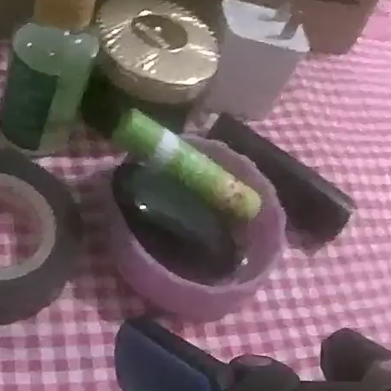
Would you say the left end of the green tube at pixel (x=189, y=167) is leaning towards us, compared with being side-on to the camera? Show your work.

Ends: left (x=120, y=122); right (x=257, y=214)
Axis, right to left (right, down, forward): x=-0.81, y=-0.52, z=-0.28
Result: yes

